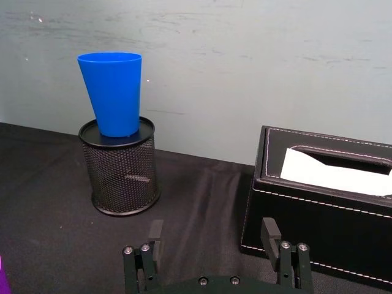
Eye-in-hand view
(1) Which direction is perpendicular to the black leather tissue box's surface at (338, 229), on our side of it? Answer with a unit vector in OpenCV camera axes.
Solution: x=-0.28, y=0.48, z=-0.83
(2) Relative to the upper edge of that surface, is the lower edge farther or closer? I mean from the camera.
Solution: farther
